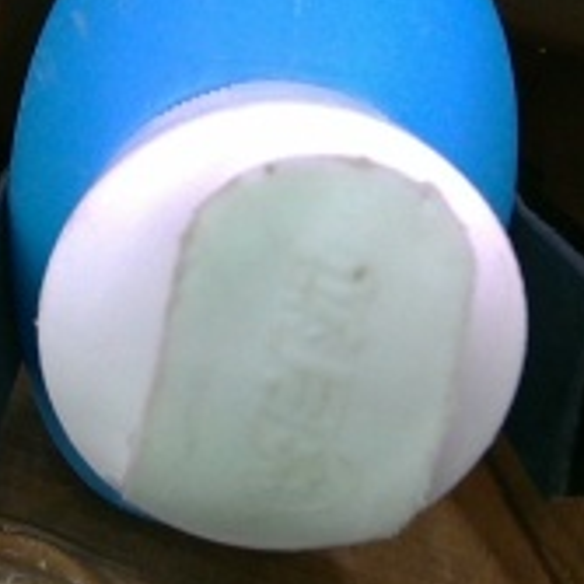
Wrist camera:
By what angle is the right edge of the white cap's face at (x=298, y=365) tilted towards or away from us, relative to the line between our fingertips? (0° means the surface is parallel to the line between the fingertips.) 2° towards
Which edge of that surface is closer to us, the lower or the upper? Upper
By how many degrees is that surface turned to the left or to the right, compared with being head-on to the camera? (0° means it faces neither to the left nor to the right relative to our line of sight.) 8° right
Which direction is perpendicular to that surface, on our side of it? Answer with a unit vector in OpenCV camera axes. [0.12, 0.36, -0.93]
